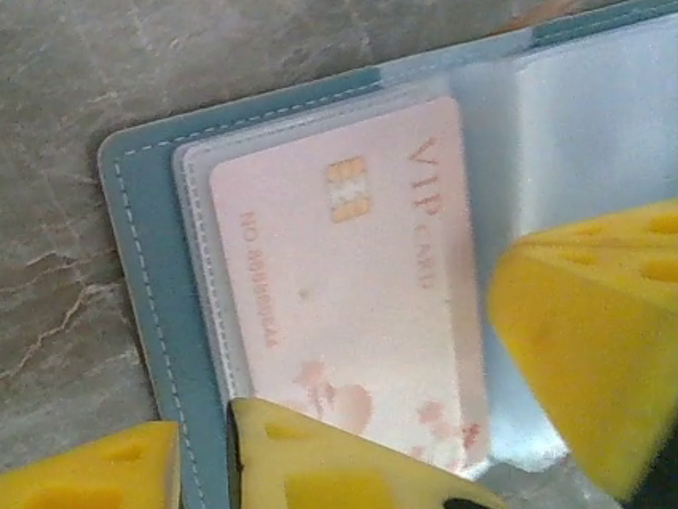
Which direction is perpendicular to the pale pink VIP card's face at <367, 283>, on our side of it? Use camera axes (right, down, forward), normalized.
[0.54, 0.25, -0.80]

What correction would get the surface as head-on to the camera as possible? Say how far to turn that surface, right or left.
Turn it 37 deg left

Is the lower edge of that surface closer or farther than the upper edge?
Farther

